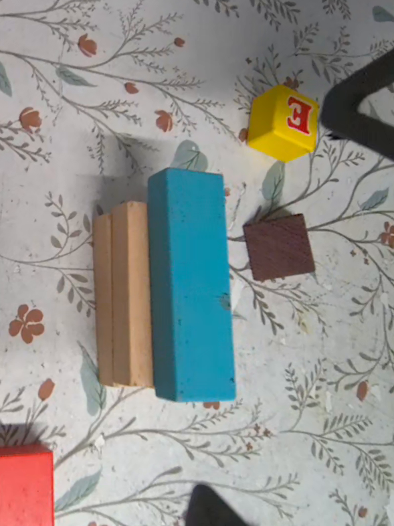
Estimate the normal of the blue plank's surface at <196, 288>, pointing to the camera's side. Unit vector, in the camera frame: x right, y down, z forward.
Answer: x=0.62, y=-0.14, z=-0.77
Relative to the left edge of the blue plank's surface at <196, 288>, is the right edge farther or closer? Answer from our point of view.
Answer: farther
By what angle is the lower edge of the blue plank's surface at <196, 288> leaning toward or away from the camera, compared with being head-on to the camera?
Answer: toward by 7 degrees
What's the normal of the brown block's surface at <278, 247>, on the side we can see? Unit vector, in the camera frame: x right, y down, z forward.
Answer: x=-0.11, y=0.01, z=-0.99
